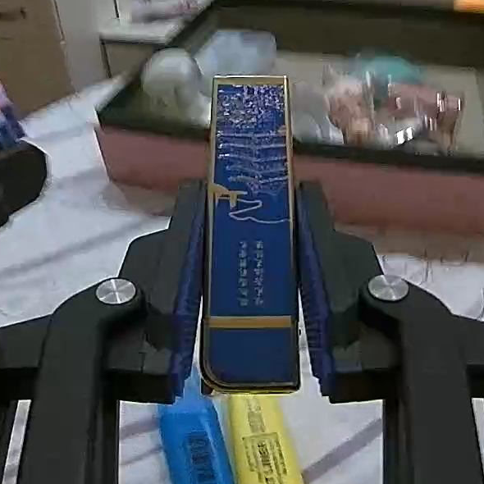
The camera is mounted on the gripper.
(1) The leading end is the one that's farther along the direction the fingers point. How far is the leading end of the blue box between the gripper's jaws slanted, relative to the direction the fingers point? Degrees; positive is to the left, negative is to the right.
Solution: -1
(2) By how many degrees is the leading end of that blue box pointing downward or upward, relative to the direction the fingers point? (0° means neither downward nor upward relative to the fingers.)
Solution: upward by 32 degrees
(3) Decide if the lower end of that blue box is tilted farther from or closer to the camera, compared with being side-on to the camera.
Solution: closer to the camera
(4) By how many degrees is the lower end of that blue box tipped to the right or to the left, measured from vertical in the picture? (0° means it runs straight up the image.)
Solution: 0 degrees
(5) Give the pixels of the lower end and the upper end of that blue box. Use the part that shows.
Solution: (250, 393) and (253, 75)
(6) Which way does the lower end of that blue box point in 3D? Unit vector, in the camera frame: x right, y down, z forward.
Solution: [-0.02, 0.91, -0.41]
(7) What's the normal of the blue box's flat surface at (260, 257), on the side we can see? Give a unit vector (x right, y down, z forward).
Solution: [-0.01, -0.41, -0.91]
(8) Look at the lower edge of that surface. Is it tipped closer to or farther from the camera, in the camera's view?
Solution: closer to the camera
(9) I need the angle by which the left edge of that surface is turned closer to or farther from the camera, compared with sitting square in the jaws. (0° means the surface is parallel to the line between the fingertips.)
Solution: farther from the camera by 1 degree
